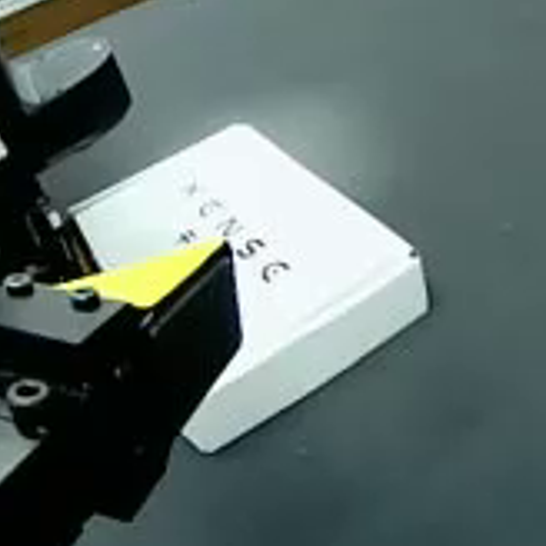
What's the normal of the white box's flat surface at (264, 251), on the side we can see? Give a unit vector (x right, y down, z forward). x=-0.29, y=-0.72, z=-0.64
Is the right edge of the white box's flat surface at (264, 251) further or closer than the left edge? Closer
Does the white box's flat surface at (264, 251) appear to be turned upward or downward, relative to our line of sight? Upward
